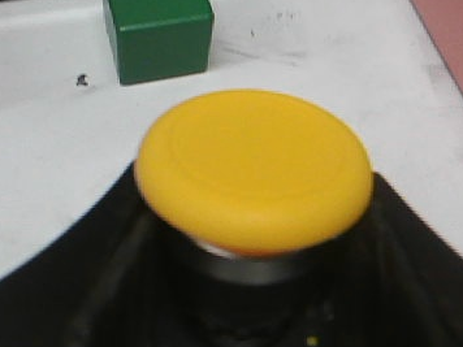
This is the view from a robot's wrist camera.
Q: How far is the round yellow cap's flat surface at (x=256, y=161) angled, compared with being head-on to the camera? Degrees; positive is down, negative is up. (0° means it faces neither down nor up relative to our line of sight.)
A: -50
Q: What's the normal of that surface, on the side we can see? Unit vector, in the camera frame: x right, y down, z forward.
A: x=0.07, y=-0.75, z=-0.65
